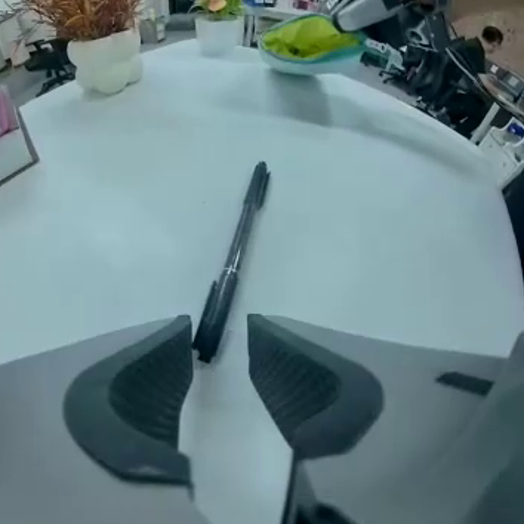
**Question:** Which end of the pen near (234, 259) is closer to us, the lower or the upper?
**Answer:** lower

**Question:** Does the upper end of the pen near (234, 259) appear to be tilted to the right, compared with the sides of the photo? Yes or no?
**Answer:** yes

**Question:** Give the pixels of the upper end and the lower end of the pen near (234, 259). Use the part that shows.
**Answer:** (264, 162) and (199, 360)

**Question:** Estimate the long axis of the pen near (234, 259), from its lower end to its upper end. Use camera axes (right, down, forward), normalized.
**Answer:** x=0.22, y=-0.87, z=0.45

